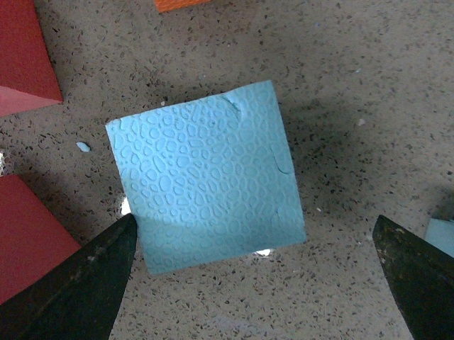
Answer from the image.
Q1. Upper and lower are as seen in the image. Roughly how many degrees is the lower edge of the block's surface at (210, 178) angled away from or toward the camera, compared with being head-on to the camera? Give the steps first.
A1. Normal (right, down, forward): x=0.06, y=0.07, z=-1.00
Result: away by 6°

